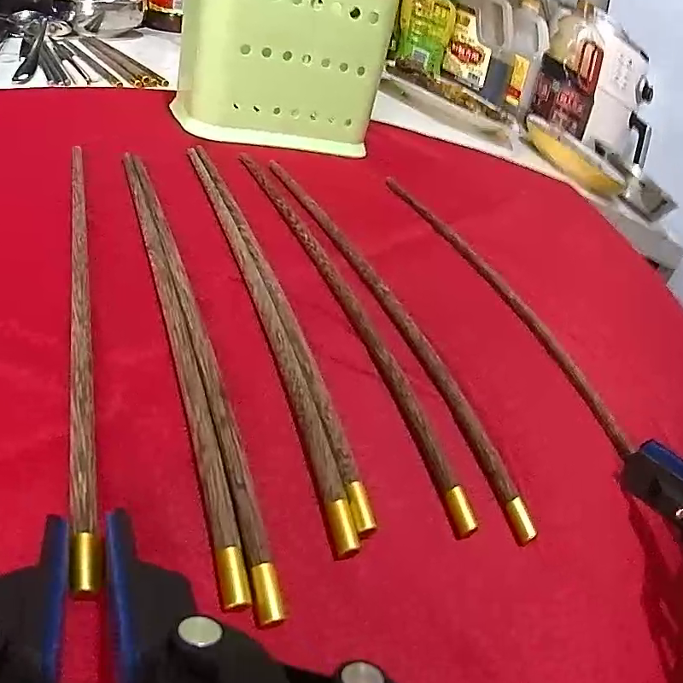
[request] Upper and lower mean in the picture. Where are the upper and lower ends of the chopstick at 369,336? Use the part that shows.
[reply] 241,154 and 468,536
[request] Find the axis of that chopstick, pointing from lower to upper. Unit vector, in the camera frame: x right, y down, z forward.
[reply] [-0.40, -0.69, 0.60]
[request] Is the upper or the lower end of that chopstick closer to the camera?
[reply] the lower end
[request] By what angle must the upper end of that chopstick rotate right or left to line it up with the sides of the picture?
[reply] turn it 31 degrees right
